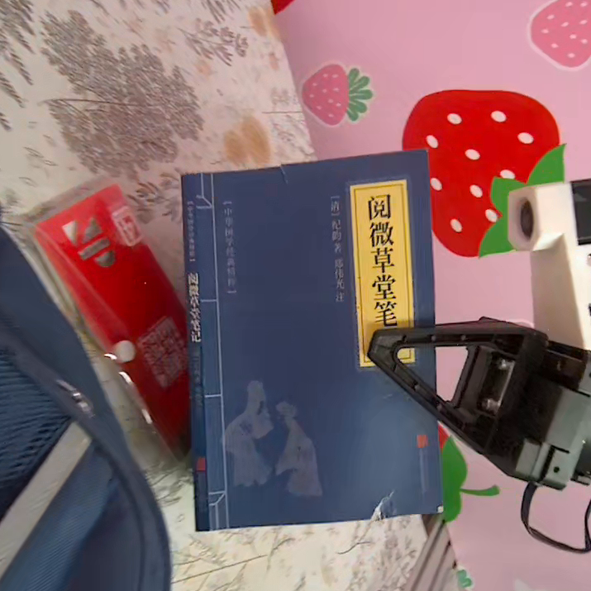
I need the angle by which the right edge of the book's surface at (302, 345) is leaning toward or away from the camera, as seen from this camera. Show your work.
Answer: Normal (right, down, forward): (-0.02, -0.07, -1.00)
Result: toward by 1 degree
